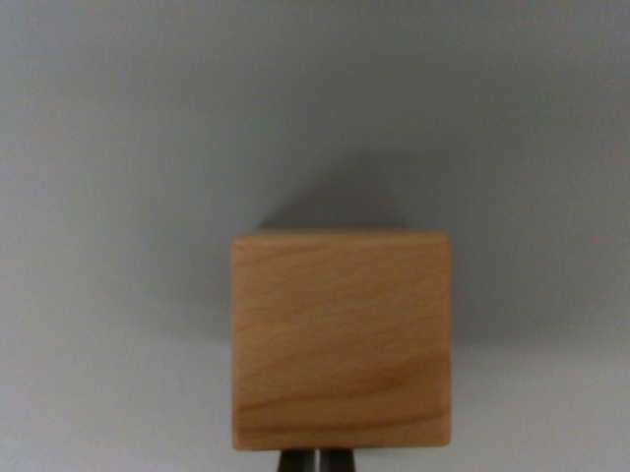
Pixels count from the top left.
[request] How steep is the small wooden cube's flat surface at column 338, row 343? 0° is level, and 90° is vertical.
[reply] 1 degree
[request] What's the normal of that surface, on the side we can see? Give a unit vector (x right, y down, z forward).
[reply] x=-0.01, y=0.04, z=-1.00
